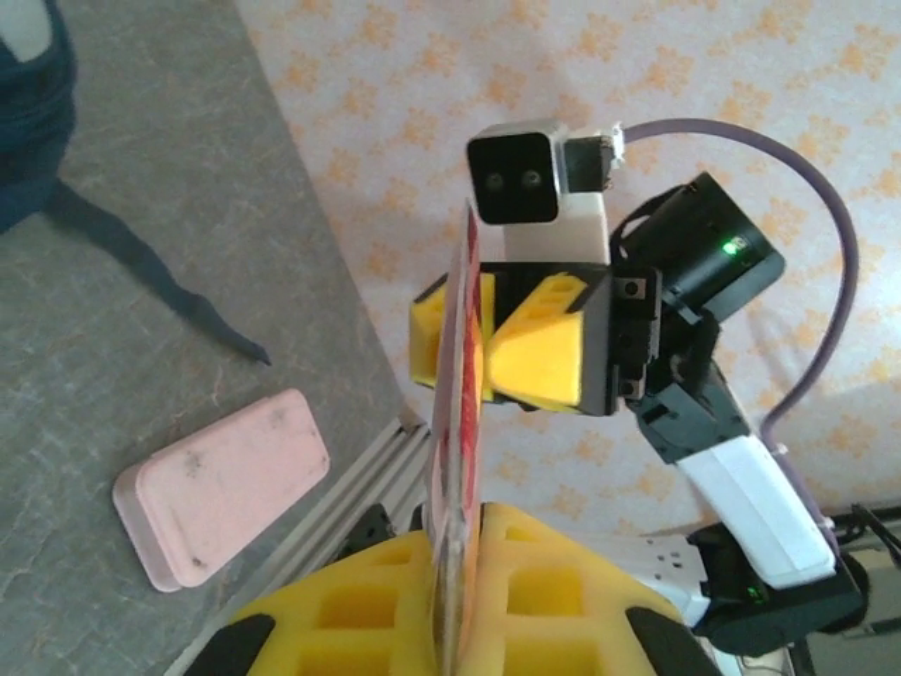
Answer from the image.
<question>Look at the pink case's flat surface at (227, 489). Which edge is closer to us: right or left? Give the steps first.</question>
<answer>Normal (right, down, forward): [0.89, -0.31, -0.34]
Result: left</answer>
